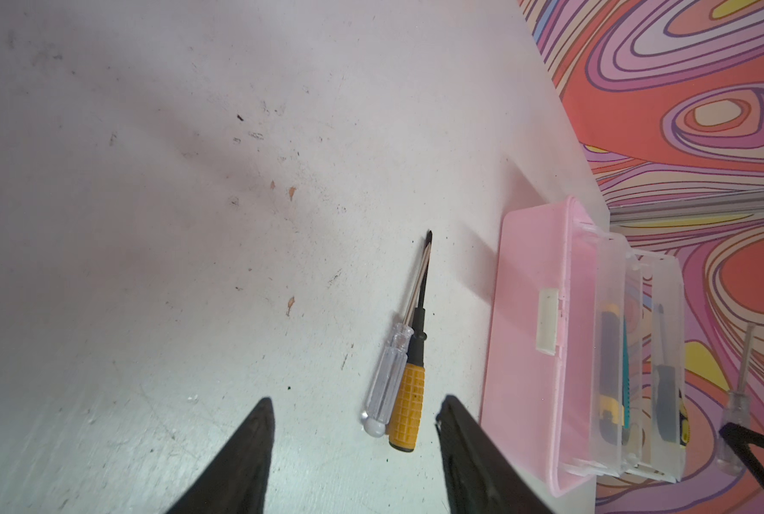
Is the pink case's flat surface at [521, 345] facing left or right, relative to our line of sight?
left
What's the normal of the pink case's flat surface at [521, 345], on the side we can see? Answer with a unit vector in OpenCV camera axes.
x=-0.77, y=-0.29, z=-0.57
